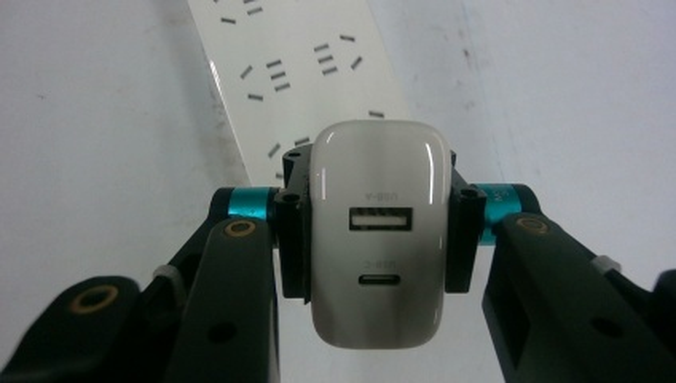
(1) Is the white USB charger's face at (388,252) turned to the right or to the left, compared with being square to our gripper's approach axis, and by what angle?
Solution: left by 3°
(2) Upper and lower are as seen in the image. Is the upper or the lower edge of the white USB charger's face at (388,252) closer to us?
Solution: upper
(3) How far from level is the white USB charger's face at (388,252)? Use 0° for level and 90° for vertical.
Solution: 13°
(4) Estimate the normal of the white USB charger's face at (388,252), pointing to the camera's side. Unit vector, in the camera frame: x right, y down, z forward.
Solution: x=-0.05, y=0.13, z=-0.99
